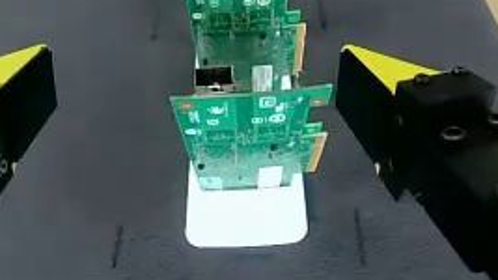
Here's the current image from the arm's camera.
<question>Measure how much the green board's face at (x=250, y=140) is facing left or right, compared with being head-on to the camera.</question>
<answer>Right by 7°</answer>
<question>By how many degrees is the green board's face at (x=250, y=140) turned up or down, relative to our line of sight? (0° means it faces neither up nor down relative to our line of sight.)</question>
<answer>Down by 63°</answer>
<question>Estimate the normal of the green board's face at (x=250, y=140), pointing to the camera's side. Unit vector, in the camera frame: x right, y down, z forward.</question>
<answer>x=0.05, y=0.89, z=-0.45</answer>
